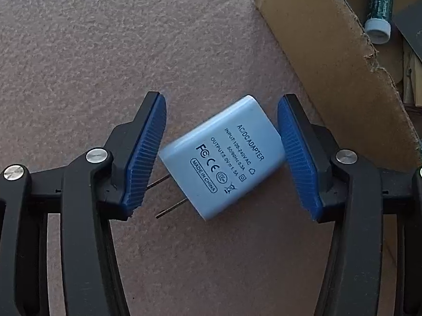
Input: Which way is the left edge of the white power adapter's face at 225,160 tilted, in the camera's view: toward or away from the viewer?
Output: Toward the viewer.
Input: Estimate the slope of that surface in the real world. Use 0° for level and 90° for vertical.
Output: 4°.
